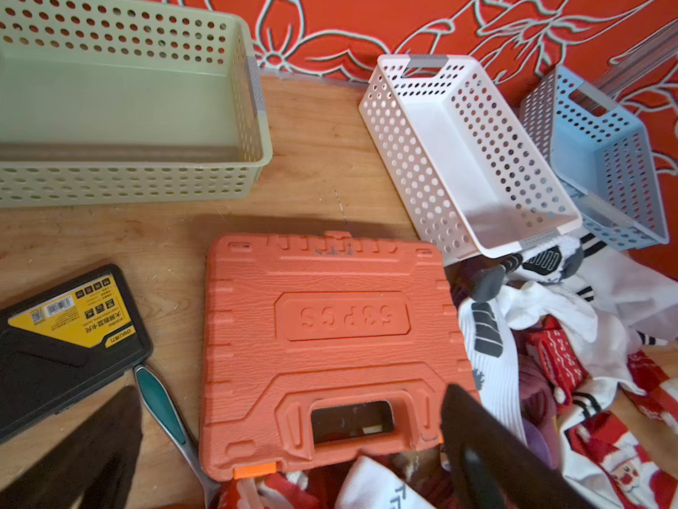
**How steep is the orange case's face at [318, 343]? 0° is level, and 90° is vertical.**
1°

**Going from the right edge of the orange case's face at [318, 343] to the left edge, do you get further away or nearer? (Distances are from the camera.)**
Nearer

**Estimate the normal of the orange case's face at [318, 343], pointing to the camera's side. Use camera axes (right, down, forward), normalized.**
[0.41, -0.34, -0.85]

